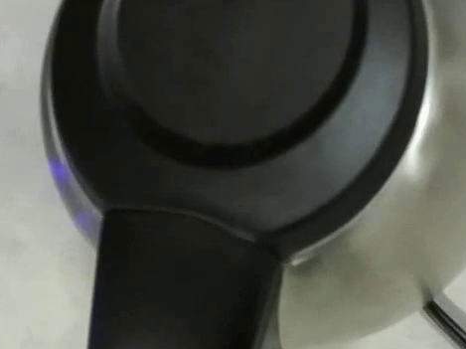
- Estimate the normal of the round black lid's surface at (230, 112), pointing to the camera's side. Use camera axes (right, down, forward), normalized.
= x=-0.20, y=-0.21, z=-0.96
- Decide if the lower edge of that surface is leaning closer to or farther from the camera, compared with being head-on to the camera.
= closer to the camera
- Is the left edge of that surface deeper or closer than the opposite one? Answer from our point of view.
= deeper
